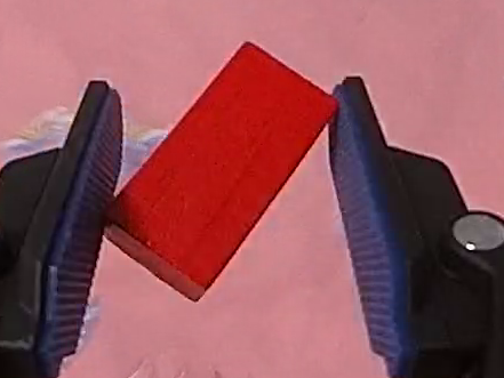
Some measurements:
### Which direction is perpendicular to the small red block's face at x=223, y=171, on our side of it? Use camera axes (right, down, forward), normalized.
(0.15, -0.25, -0.96)

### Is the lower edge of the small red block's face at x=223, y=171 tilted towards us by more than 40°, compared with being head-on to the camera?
no

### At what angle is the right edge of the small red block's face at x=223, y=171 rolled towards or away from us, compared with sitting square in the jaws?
away by 6°

